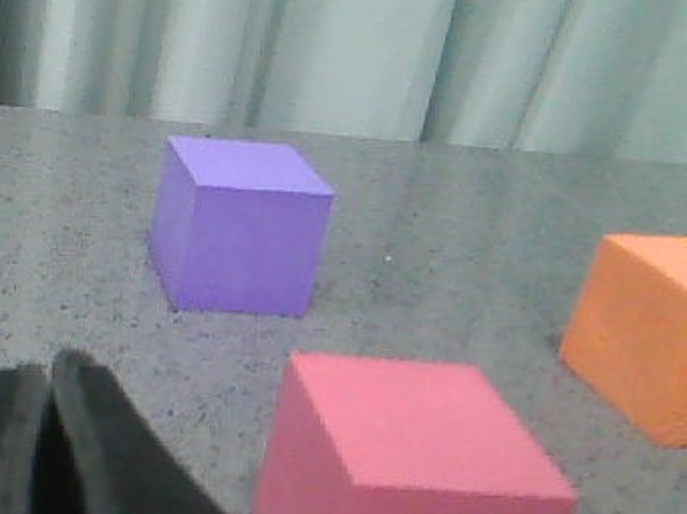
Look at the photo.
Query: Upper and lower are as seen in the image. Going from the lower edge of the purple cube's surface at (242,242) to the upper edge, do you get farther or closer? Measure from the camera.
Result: Closer.
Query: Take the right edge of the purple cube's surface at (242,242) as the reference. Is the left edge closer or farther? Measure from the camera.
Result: Closer.
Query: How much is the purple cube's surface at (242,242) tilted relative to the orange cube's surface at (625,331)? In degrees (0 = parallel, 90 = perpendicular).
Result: 86°.
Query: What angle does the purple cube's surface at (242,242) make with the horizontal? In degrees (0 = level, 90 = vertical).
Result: 89°.
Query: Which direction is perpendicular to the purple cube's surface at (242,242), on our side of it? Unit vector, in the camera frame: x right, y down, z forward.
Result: [0.33, 0.46, -0.82]
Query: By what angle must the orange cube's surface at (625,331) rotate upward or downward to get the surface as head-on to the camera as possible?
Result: Turn it up by 3°.
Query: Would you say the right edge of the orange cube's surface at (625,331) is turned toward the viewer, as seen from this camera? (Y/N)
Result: Y
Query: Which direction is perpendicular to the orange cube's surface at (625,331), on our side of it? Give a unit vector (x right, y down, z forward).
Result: [-0.89, 0.00, -0.45]
